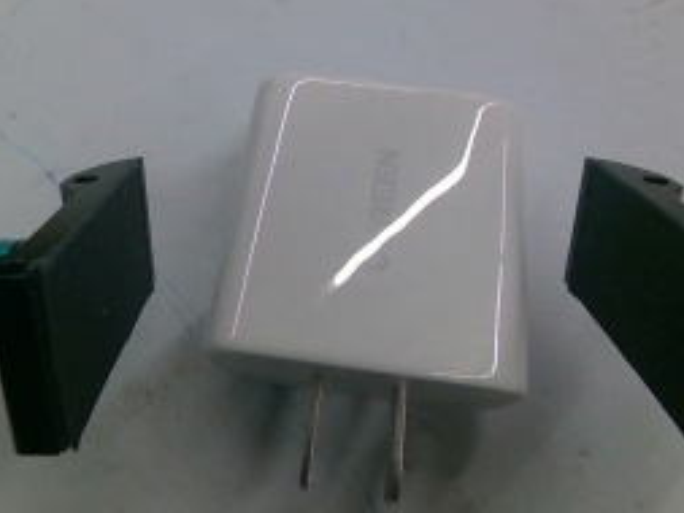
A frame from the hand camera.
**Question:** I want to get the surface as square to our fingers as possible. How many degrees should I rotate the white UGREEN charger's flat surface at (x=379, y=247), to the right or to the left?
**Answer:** turn it 2° right

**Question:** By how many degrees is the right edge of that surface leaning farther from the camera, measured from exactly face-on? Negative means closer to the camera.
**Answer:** 5

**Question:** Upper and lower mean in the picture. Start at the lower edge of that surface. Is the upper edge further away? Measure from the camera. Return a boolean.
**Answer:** true

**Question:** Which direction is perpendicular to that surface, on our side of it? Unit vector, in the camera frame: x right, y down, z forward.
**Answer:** [0.03, -0.34, -0.94]

